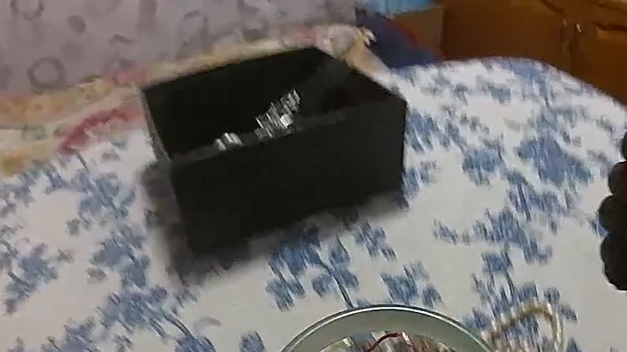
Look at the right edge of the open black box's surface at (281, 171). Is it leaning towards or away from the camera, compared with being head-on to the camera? away from the camera
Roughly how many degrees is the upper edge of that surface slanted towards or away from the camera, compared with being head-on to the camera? 30° towards the camera
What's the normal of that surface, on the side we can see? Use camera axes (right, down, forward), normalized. [0.41, 0.48, -0.78]
